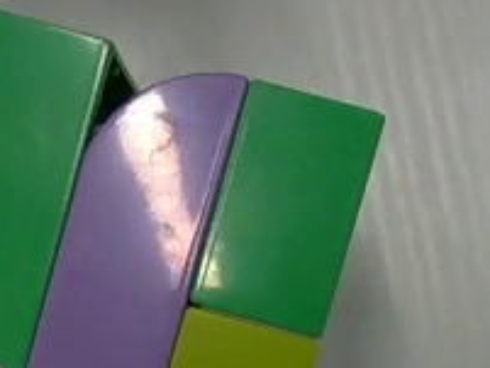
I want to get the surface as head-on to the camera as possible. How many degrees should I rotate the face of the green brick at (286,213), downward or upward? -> turn it 6 degrees downward
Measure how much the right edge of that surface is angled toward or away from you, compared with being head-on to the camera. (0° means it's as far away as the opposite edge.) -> 4 degrees away from me
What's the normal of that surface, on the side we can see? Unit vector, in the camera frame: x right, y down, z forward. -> (0.03, -0.13, -0.99)
